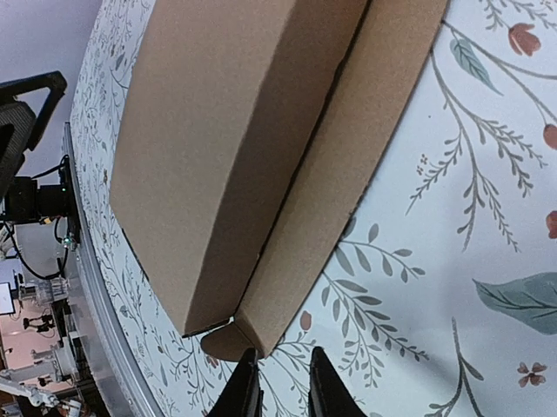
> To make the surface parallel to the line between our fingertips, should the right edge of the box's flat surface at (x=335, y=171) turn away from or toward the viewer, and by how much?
Turn it away from the viewer by 38°.
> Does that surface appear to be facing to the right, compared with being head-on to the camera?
Nope.
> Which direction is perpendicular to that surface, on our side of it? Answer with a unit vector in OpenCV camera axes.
x=-0.62, y=0.11, z=-0.78
